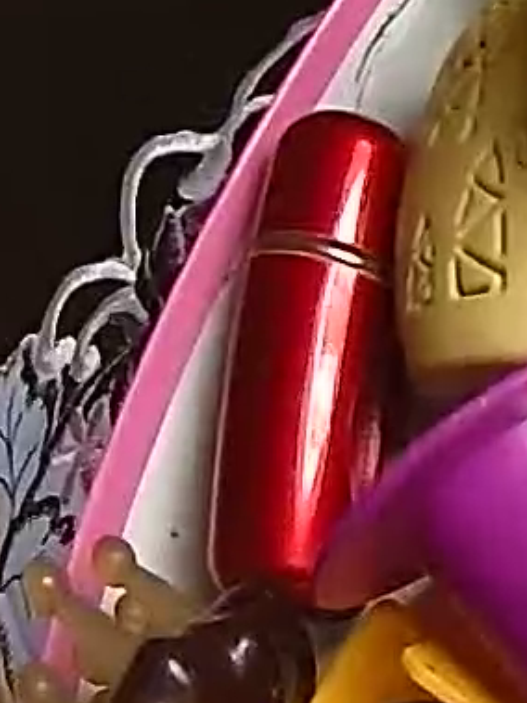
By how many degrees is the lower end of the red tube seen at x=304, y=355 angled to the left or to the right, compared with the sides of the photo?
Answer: Left by 9 degrees
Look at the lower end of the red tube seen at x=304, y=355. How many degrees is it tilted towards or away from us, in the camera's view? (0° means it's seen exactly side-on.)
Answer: Towards by 14 degrees
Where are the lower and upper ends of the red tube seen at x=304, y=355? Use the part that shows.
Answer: x=279, y=599 and x=355, y=115
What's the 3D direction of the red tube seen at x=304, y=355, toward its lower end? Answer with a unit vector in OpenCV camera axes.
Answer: (-0.21, 0.95, -0.23)
